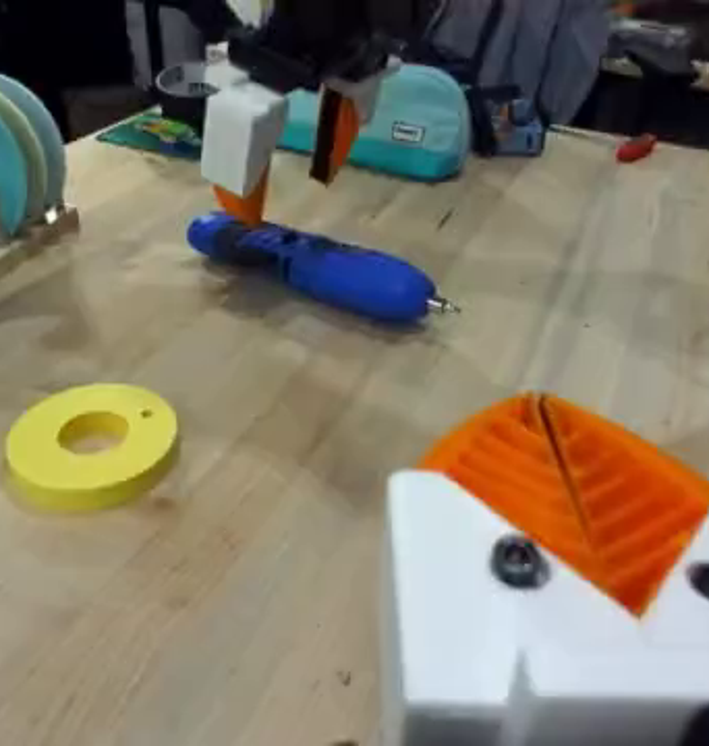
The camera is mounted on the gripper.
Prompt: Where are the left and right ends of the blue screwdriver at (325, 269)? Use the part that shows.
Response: (188, 226) and (458, 312)

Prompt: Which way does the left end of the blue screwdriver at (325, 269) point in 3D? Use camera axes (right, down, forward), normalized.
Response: (-0.85, -0.32, 0.42)

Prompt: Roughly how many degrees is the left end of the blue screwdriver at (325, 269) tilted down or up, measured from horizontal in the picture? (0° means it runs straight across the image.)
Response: up by 18 degrees

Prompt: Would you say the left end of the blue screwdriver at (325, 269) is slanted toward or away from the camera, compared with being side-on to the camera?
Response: away

